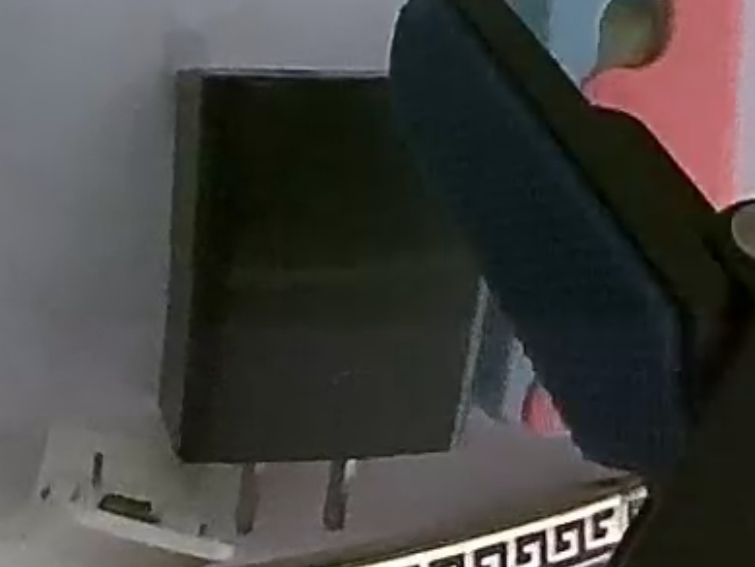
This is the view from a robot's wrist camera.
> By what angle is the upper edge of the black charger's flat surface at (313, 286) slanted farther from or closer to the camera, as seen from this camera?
closer by 15°
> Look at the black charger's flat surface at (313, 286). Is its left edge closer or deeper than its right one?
closer
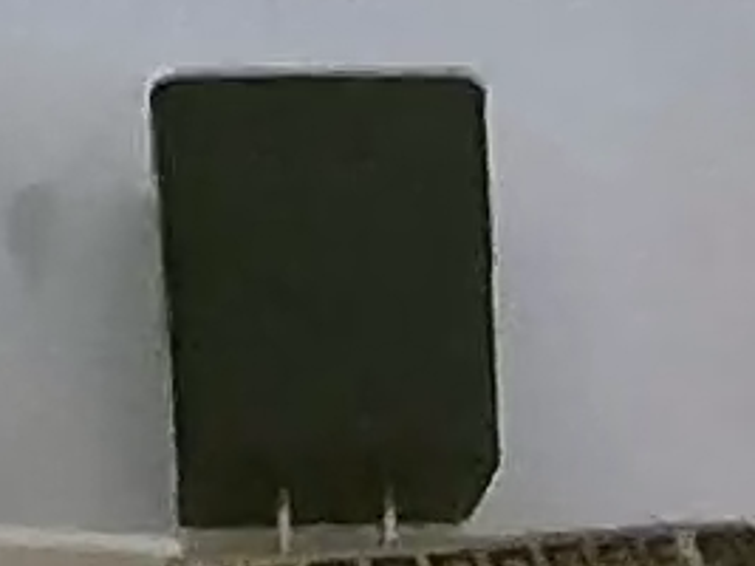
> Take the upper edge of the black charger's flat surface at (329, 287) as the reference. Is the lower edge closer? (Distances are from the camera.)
yep
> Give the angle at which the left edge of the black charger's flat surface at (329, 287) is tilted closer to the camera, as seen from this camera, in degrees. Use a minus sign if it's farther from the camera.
7
